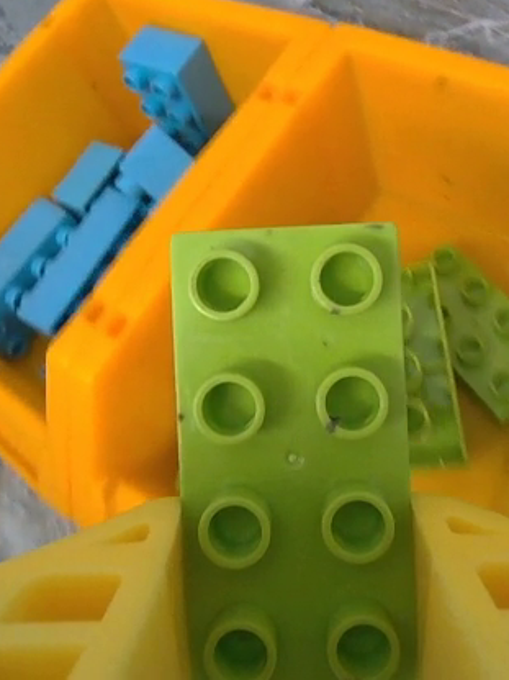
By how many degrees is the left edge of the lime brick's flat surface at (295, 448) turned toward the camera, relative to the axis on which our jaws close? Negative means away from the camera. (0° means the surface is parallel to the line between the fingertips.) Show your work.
Normal (right, down, forward): [-0.09, -0.05, -1.00]
Line between the fingertips: [1.00, -0.02, -0.06]
Result: -1
